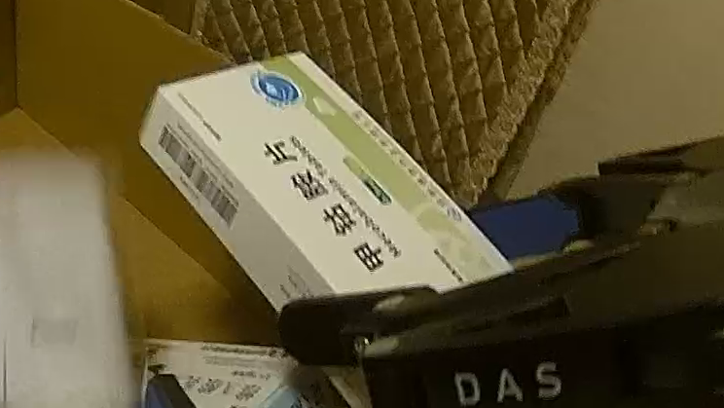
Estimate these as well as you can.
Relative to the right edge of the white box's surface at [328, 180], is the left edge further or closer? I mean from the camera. closer
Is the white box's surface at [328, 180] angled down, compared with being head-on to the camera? no
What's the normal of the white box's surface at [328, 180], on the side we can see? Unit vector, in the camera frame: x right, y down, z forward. [0.43, -0.64, -0.64]
